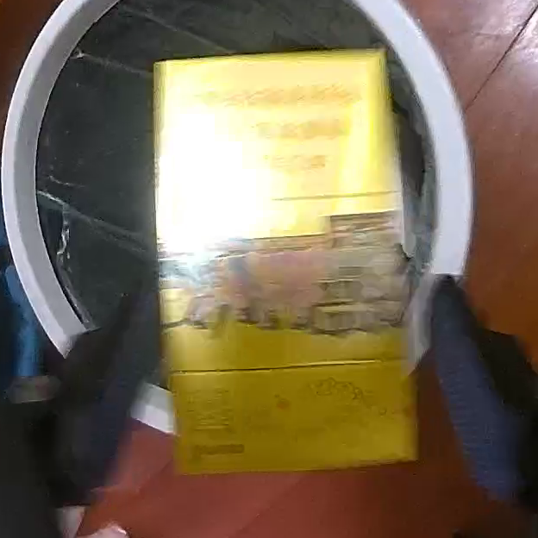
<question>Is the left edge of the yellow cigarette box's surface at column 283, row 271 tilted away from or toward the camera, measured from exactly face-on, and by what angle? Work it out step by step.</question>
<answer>Normal (right, down, forward): [-0.08, 0.03, -1.00]
Result: 3° away.</answer>
